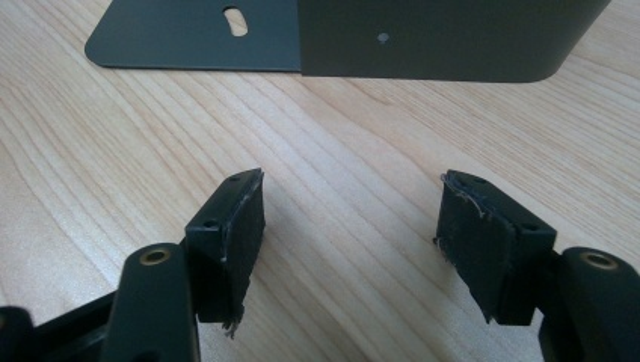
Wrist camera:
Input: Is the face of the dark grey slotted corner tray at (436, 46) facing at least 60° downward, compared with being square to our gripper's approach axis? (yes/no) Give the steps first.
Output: Normal (right, down, forward): (-0.03, 0.86, -0.51)
Fingers: (-0.01, -0.31, 0.95)
Result: no
